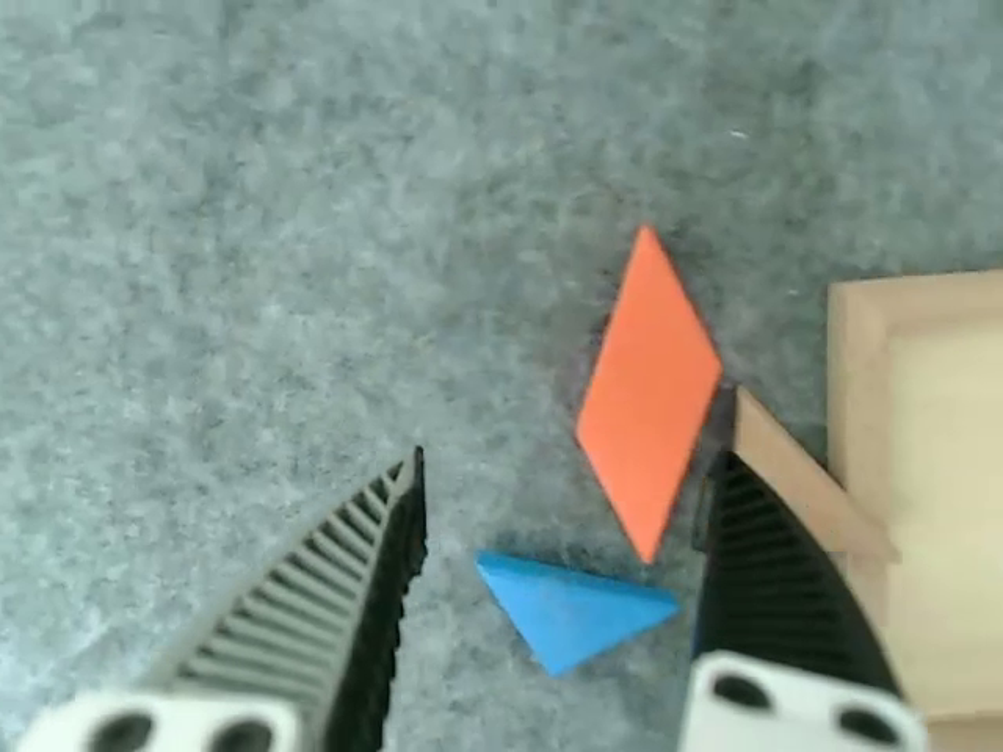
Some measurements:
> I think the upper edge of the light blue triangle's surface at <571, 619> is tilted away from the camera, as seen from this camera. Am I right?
No
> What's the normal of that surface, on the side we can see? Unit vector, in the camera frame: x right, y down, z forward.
x=0.04, y=0.20, z=-0.98
